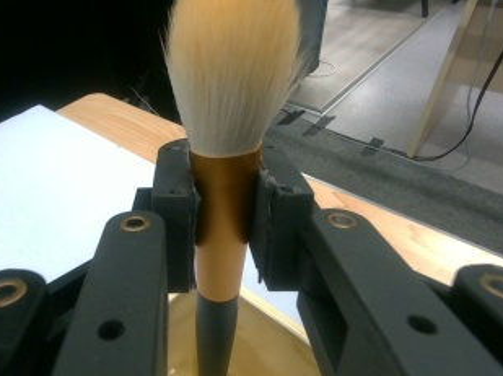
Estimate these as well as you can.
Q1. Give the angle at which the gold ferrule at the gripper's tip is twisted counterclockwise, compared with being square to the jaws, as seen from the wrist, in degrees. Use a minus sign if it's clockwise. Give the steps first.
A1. Ends: lower column 217, row 301; upper column 229, row 146
Axis, upper to lower (right, down, forward): [-0.10, 0.88, 0.47]
Fingers: [-0.16, -0.31, 0.94]
Result: -1

